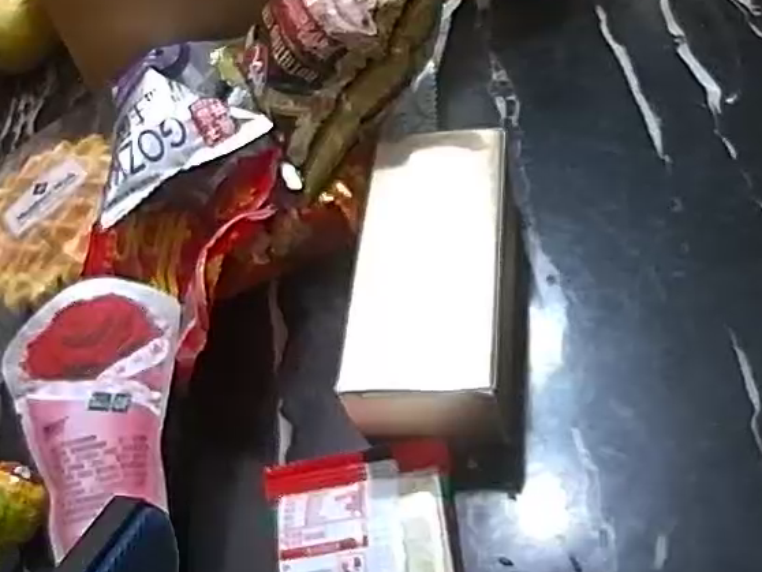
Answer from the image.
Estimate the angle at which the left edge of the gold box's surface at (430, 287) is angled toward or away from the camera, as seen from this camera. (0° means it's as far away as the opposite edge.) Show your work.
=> Normal (right, down, forward): x=-0.25, y=-0.57, z=-0.78
Result: away by 15 degrees
